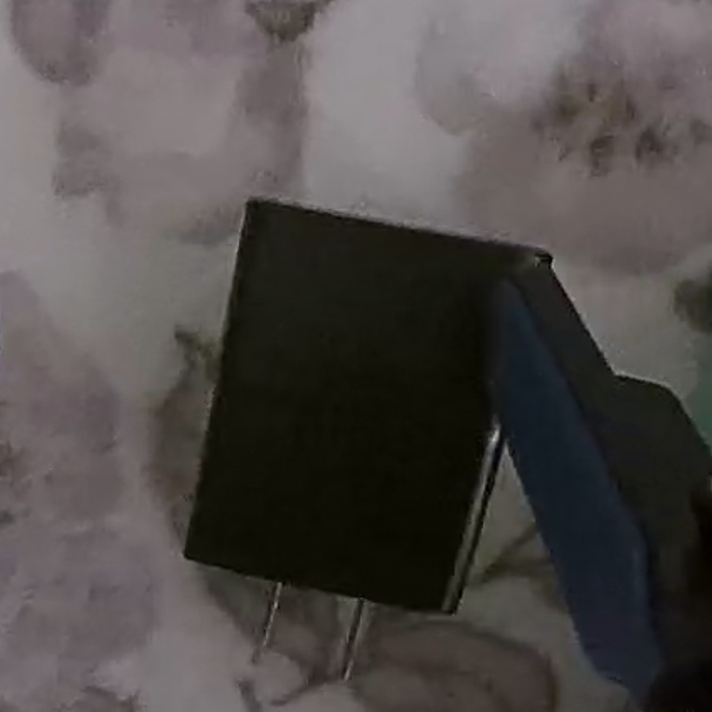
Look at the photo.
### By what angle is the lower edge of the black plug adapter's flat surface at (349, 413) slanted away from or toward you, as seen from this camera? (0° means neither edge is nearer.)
7 degrees away from me

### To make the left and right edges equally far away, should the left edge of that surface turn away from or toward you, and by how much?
turn it 1 degree away from me

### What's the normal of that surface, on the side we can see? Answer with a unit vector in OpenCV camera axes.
[0.02, 0.07, -1.00]

